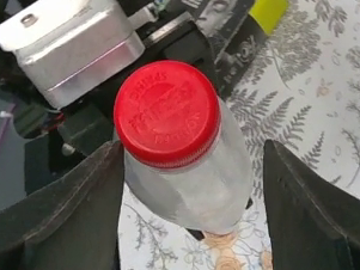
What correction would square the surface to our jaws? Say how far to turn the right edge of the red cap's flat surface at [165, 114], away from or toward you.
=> turn it away from me by 9°
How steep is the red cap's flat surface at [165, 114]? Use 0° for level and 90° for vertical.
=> 18°
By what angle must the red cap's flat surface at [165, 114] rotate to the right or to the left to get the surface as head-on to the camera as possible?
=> turn it right by 14°
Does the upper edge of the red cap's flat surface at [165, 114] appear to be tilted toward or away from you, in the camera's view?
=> away
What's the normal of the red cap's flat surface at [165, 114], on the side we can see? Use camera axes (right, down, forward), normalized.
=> (-0.19, -0.37, -0.91)
